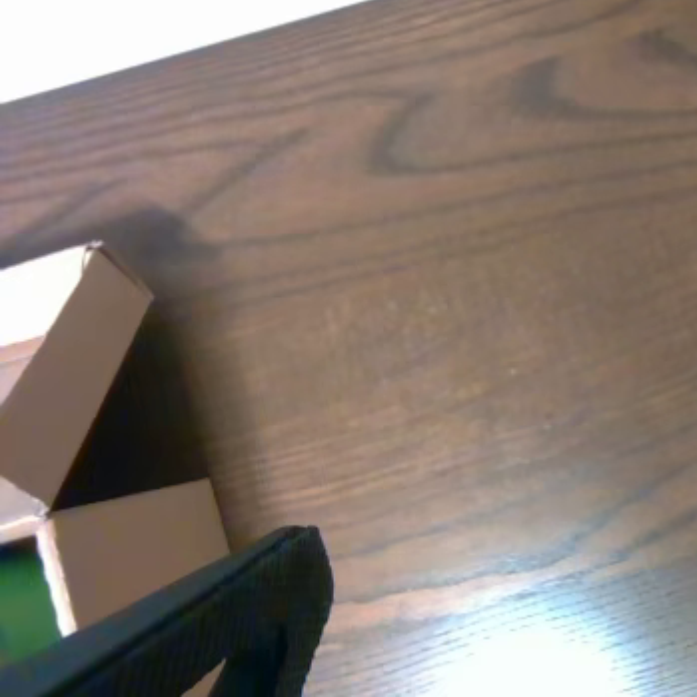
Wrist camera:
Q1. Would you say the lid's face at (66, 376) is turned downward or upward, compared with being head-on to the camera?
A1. upward

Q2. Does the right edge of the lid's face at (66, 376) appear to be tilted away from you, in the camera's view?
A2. yes

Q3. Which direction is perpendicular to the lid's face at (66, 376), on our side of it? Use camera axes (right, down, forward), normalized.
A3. [0.83, -0.32, -0.45]

